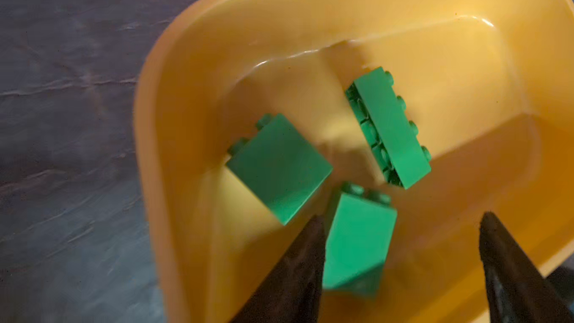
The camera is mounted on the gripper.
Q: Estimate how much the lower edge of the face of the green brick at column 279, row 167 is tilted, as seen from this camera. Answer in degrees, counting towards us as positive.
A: -2
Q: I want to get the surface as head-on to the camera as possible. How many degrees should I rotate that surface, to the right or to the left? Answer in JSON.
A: {"turn": "right", "degrees": 1}
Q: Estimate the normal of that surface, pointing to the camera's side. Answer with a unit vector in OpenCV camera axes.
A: x=0.00, y=0.01, z=-1.00
